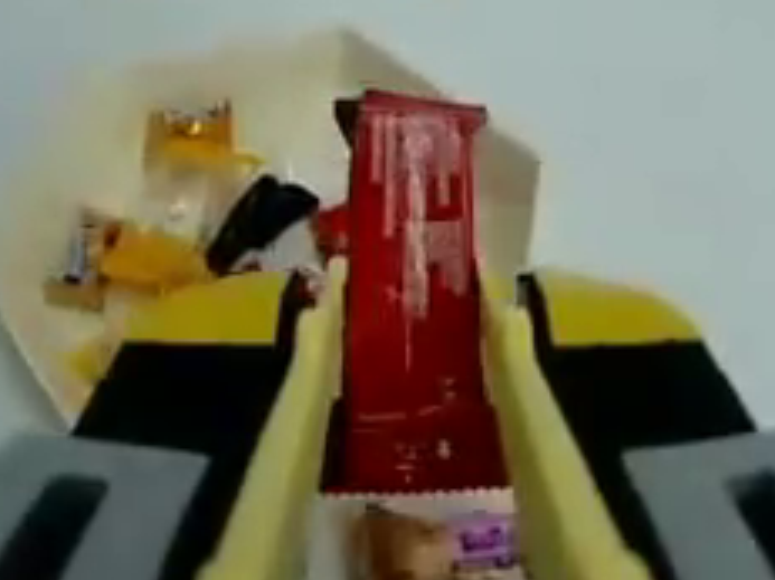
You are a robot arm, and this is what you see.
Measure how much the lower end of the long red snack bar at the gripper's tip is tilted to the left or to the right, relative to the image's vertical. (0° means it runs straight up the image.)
0 deg
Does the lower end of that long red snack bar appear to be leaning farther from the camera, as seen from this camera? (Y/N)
N
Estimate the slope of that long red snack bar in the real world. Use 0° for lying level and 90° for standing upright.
9 deg
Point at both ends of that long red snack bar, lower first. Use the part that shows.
(x=412, y=492) and (x=412, y=91)
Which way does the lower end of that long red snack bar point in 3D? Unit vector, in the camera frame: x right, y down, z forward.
(-0.03, 0.82, -0.58)
